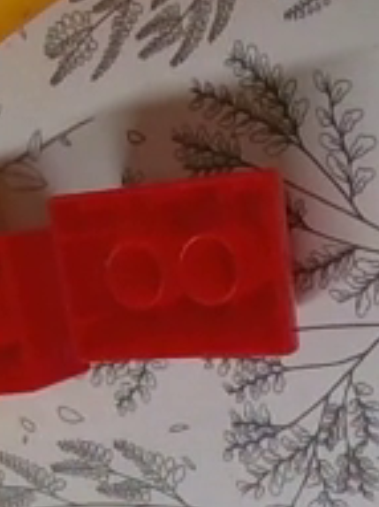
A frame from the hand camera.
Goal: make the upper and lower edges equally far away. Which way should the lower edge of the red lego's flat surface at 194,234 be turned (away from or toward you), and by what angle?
turn it 4° toward me

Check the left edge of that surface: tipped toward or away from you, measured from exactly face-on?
away

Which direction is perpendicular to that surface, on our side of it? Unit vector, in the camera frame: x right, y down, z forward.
[-0.52, 0.07, -0.85]

